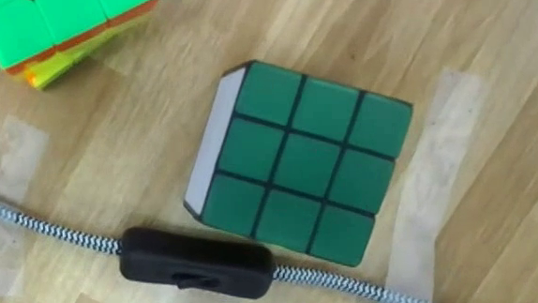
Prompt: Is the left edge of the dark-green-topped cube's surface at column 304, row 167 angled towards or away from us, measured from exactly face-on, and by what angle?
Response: 17° towards.

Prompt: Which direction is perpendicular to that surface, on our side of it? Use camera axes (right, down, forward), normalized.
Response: [0.25, 0.02, -0.97]

